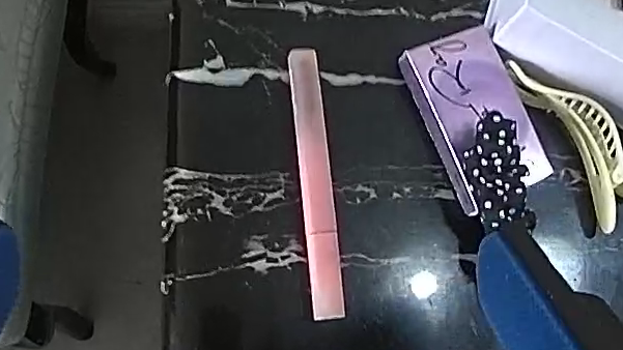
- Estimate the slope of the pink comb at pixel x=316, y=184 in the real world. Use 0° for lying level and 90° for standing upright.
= 1°.
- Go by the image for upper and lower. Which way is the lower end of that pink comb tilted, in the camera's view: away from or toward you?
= Toward.
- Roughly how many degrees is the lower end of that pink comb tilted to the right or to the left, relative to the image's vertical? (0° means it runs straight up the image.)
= 7° right.
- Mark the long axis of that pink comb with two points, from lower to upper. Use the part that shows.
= x=331, y=319 and x=299, y=48
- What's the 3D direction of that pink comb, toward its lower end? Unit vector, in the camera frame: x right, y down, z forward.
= [0.12, 0.97, -0.20]
